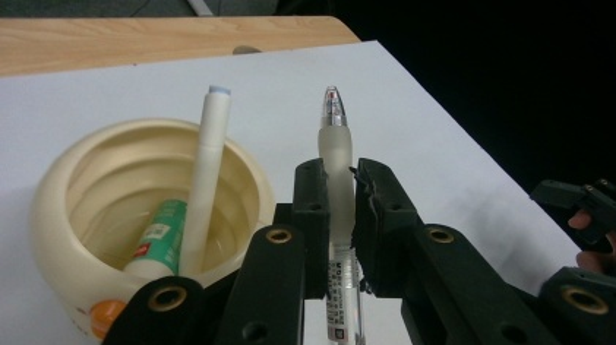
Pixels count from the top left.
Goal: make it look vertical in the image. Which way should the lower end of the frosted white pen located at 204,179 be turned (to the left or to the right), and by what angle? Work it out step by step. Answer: Ends: lower 187,275; upper 220,87
Result: Turn it right by 10 degrees
